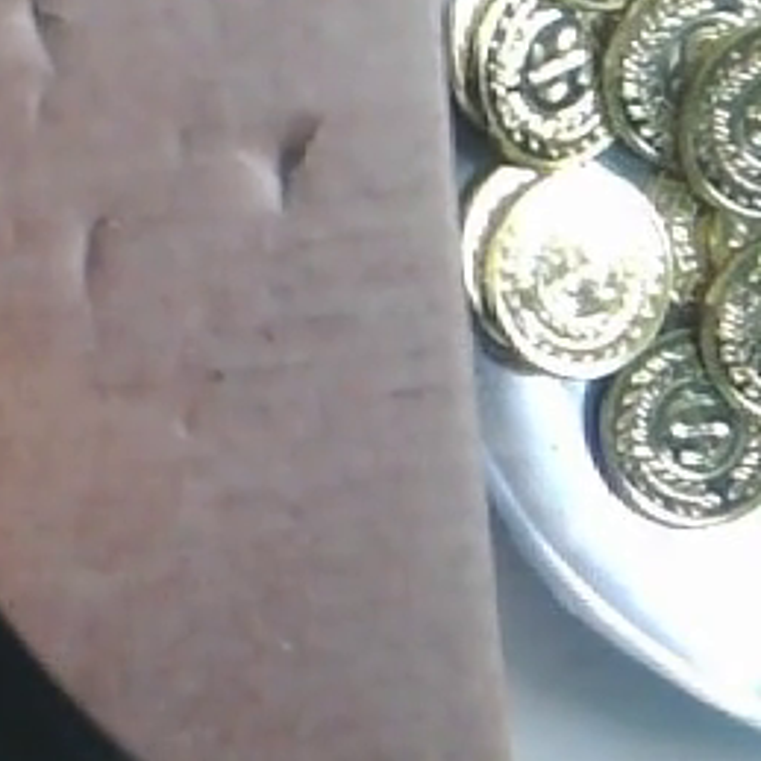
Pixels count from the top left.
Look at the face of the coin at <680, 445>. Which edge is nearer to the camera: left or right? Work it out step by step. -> Normal (right, down, forward): (0.43, 0.15, -0.89)
Result: Left.
